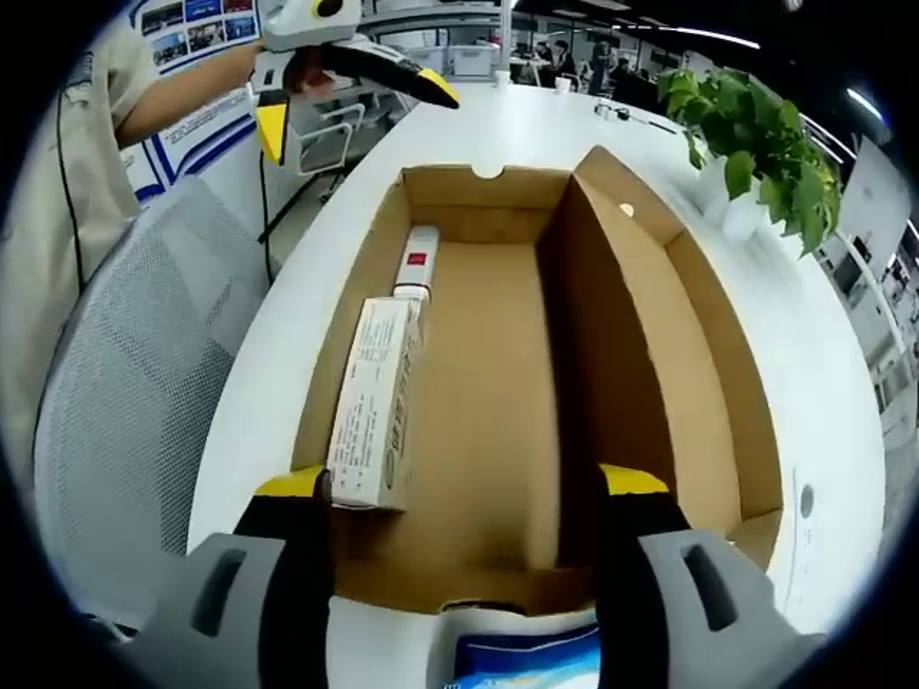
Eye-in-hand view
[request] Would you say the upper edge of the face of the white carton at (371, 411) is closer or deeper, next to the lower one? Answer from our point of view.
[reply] Deeper.
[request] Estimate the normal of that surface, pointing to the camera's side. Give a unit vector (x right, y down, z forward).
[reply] (0.00, -0.54, -0.84)
